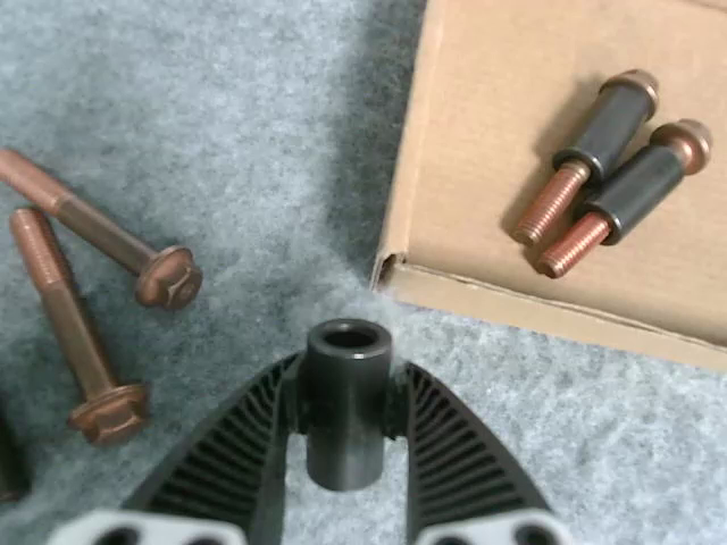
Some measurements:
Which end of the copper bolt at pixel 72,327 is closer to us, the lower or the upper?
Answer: lower
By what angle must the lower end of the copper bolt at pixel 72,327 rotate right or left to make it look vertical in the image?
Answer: turn it left by 23 deg
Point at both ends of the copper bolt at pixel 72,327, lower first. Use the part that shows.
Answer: 122,440 and 21,208
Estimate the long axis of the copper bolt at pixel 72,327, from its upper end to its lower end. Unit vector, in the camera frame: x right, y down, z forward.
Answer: [0.52, 0.80, -0.29]
